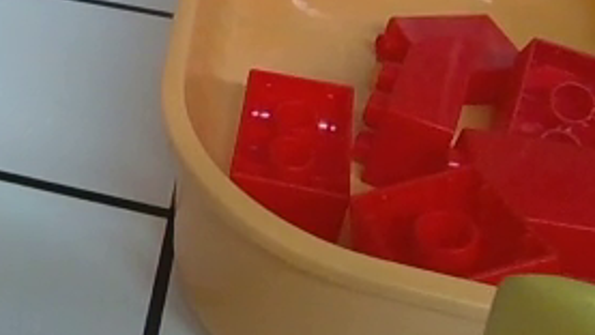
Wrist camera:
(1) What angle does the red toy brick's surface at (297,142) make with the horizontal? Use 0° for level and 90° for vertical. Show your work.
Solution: Normal (right, down, forward): x=0.23, y=-0.66, z=-0.72
Up: x=0.20, y=-0.70, z=-0.69
Result: 3 degrees
